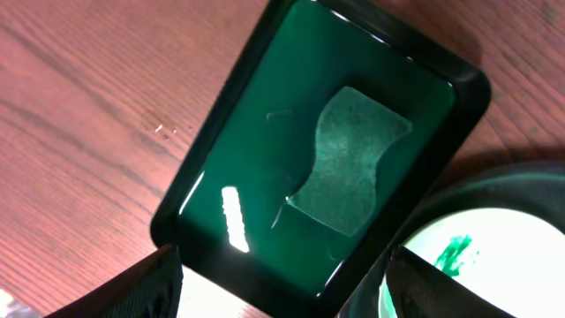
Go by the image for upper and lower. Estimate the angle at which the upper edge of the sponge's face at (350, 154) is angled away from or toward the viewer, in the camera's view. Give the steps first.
Normal (right, down, forward): [-0.15, 0.21, -0.96]
Result: 11° toward the viewer

